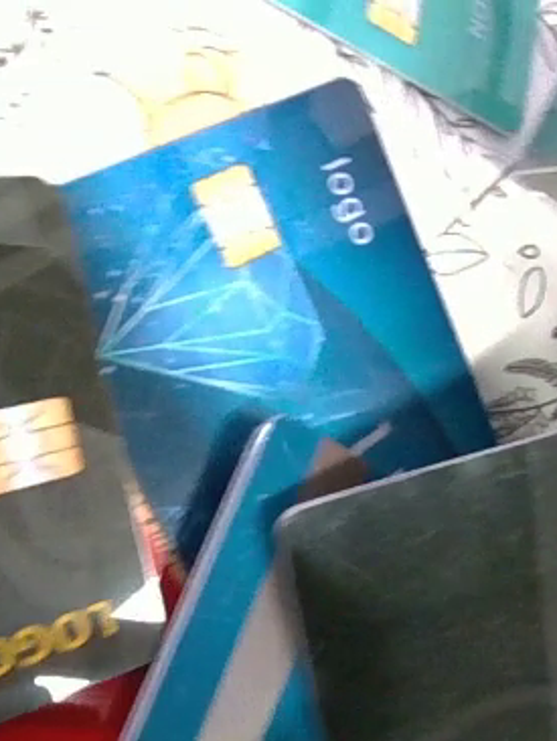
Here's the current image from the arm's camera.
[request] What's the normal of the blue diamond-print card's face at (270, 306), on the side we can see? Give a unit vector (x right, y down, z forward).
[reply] (0.52, -0.08, -0.85)
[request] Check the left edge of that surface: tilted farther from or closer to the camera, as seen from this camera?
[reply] closer
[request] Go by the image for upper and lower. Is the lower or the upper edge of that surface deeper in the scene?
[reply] upper
